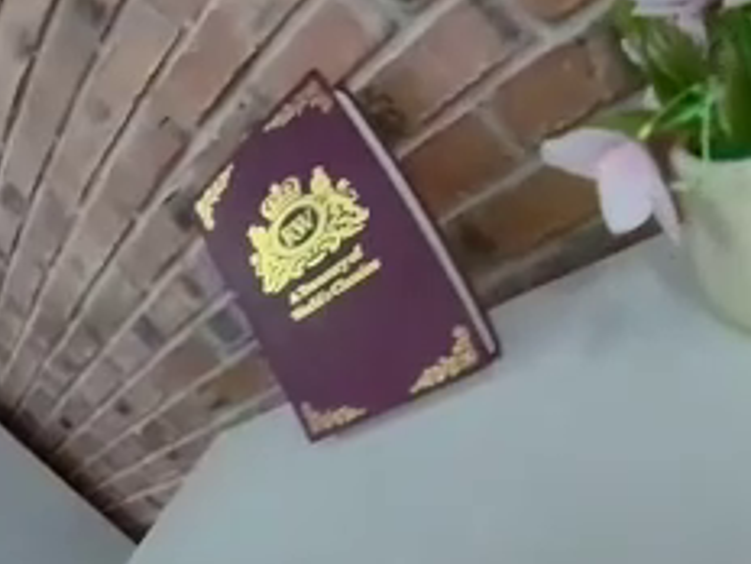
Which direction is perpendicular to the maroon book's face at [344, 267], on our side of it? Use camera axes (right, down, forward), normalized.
[-0.40, 0.06, -0.91]
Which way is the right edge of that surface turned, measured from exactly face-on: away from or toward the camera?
Toward the camera
